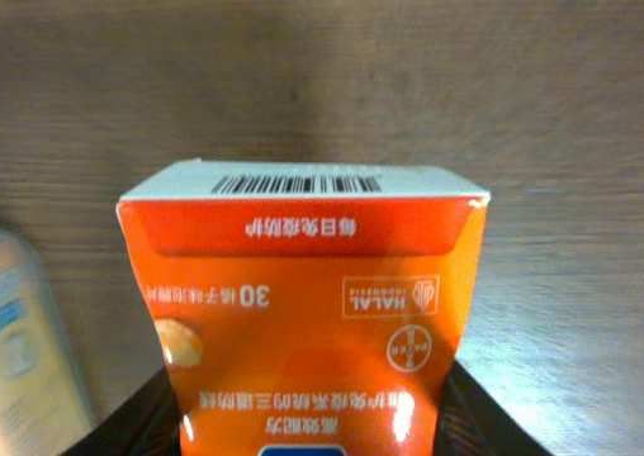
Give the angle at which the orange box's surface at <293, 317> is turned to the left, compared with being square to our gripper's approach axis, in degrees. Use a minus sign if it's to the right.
1
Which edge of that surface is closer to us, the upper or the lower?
upper
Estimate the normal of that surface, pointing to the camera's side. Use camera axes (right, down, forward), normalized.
[0.05, 0.20, -0.98]
